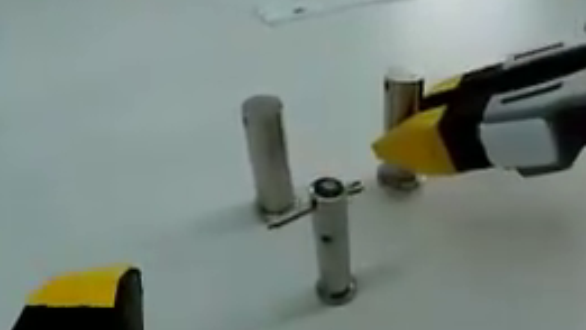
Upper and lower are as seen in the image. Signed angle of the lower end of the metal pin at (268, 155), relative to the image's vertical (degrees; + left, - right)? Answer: -9
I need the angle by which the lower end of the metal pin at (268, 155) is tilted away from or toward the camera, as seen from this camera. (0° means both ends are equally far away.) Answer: 36 degrees away
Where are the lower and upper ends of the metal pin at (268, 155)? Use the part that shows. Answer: (278, 216) and (260, 95)
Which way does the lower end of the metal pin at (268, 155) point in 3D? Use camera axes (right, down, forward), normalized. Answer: [0.09, 0.79, 0.60]
